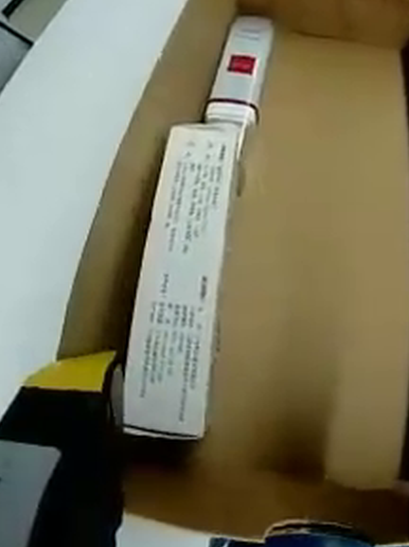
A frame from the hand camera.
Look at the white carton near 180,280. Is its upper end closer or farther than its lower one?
farther
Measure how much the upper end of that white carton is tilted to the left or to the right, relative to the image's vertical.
7° to the right
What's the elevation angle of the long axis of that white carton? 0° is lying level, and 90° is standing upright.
0°
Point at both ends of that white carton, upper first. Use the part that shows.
203,122 and 164,437
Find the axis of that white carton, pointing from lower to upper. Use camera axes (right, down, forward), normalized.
(0.11, -0.95, 0.28)
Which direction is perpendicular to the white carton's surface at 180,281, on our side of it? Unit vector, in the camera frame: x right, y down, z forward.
(-0.05, -0.28, -0.96)
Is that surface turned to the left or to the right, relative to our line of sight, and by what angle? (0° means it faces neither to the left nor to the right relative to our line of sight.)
6° to the left
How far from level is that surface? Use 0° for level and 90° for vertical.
3°
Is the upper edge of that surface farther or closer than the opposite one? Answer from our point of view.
farther
